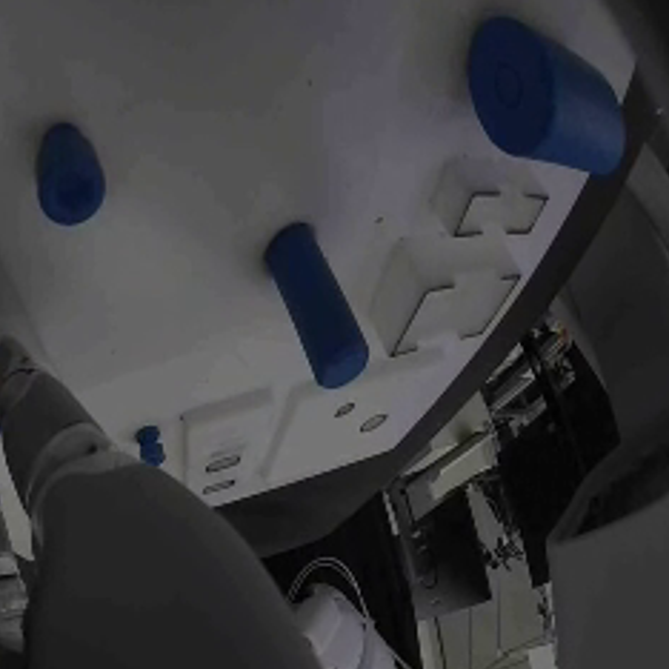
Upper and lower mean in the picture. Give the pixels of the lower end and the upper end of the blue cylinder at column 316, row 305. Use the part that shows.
column 348, row 382 and column 280, row 231
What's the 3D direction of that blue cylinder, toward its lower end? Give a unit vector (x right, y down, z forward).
(0.43, 0.81, -0.40)
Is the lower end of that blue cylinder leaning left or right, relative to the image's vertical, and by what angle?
right by 24 degrees
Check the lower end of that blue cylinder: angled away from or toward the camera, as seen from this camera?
toward
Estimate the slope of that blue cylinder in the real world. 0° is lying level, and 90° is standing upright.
88 degrees
